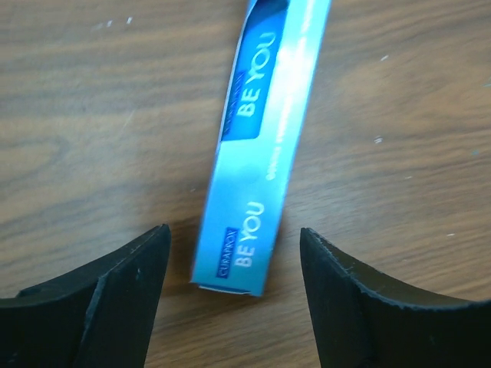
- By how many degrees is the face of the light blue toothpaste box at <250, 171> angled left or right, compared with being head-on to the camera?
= Right by 2°.
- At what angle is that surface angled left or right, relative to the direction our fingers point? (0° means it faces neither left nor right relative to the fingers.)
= Right by 2°.
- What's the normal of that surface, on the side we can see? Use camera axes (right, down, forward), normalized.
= x=0.03, y=0.06, z=-1.00
